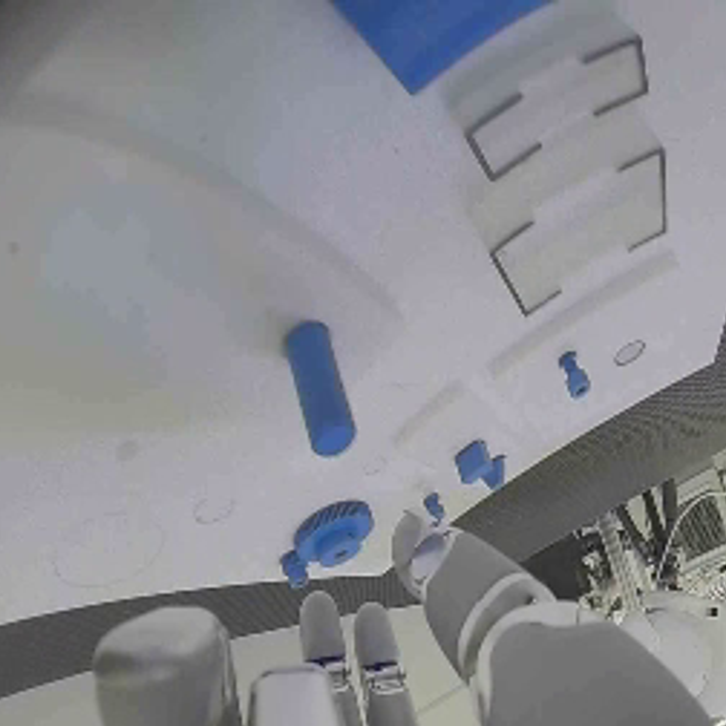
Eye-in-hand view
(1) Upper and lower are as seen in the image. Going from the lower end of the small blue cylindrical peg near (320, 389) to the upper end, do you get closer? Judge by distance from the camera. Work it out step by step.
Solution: Ends: upper (302, 323); lower (338, 453)
Axis, lower to upper (right, down, forward): x=-0.29, y=-0.69, z=0.66
Result: Nope.
